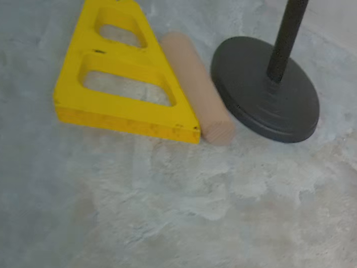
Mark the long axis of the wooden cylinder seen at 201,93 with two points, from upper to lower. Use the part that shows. 170,32 and 226,144
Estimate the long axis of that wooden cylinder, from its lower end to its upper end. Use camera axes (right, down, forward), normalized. (-0.28, -0.72, 0.64)
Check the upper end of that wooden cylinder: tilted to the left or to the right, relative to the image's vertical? Left
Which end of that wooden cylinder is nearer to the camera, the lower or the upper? Lower
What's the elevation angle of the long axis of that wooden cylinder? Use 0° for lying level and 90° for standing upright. 3°
